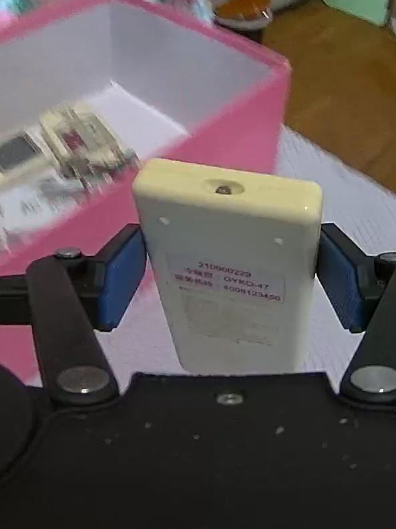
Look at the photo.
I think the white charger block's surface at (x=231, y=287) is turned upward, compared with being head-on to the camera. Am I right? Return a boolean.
False
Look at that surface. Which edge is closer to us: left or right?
Right
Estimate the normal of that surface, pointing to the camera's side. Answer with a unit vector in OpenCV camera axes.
[-0.30, 0.69, -0.66]
